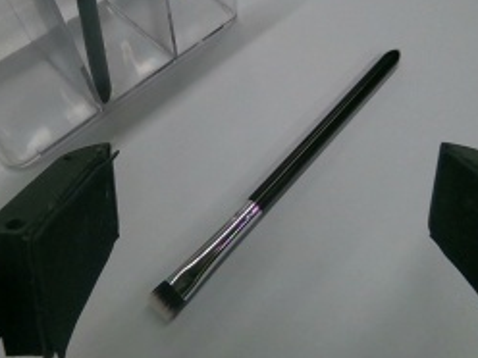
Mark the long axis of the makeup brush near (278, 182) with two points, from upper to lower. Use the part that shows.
(398, 51) and (158, 312)
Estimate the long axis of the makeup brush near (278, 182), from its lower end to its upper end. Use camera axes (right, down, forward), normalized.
(0.66, -0.68, 0.32)
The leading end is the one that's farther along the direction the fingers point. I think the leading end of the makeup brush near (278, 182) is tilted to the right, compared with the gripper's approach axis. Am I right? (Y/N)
Y
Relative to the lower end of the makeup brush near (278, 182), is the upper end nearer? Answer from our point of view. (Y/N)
N
